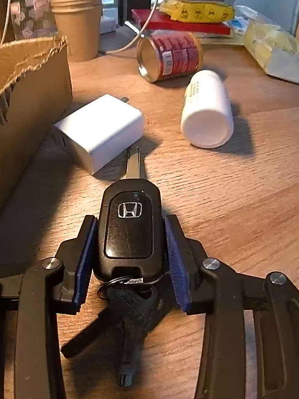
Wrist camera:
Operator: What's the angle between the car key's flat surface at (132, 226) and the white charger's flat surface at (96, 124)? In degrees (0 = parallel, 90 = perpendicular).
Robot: 6°
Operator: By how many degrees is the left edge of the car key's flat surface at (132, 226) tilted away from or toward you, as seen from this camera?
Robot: 4° away from me
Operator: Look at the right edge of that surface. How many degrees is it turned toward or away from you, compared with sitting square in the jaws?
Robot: 4° toward me
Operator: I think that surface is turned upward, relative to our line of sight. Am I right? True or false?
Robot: true
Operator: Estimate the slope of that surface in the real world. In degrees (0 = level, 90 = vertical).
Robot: 6°
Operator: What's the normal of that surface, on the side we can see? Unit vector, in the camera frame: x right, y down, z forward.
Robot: (-0.01, -0.58, -0.81)
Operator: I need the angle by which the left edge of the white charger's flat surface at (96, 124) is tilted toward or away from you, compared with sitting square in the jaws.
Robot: 0°
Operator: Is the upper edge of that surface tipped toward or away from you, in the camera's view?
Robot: away from me
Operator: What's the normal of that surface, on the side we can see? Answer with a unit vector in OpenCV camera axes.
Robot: (0.07, -0.52, -0.85)
